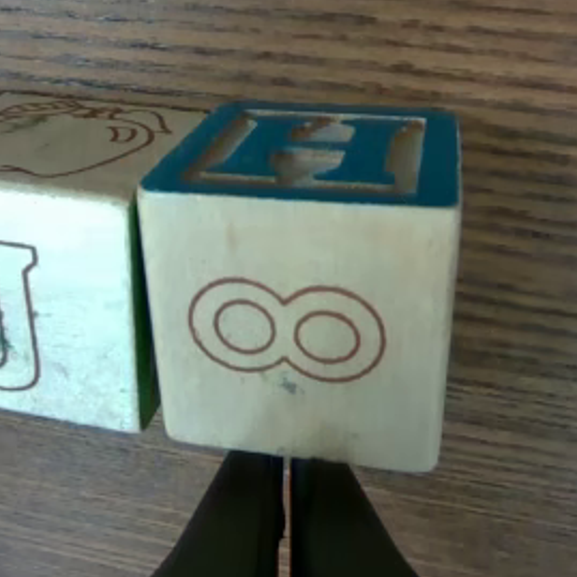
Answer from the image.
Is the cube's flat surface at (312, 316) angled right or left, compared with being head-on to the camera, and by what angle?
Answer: 8° left
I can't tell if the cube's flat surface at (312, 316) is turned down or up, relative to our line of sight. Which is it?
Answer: down
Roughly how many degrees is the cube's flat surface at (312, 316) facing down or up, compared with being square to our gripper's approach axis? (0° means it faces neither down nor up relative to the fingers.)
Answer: 0°
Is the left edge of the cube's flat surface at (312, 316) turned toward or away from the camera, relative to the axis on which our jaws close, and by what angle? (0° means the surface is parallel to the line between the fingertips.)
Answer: 8° away
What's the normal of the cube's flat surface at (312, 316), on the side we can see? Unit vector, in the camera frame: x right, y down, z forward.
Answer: (-0.14, 0.52, -0.84)
